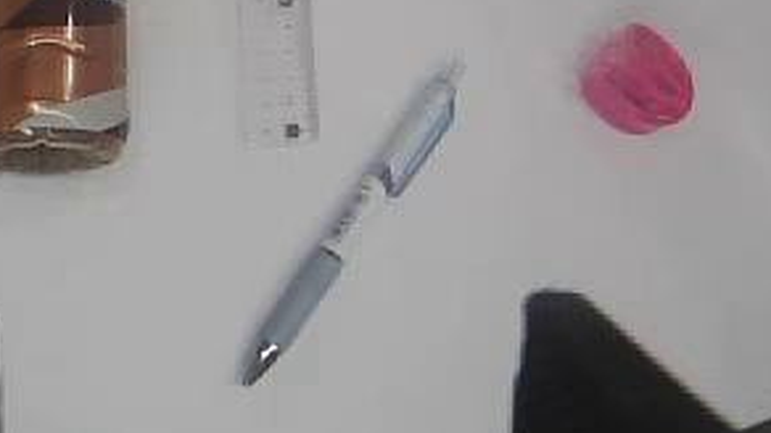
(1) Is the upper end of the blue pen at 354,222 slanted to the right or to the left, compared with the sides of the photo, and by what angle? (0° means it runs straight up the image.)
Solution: 35 degrees right
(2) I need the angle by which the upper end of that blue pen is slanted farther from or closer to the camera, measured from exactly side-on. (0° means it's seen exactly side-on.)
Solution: 20 degrees farther
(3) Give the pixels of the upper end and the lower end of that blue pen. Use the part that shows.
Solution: 465,65 and 242,382
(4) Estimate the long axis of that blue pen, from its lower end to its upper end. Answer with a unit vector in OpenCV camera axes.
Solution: [0.54, -0.77, 0.35]
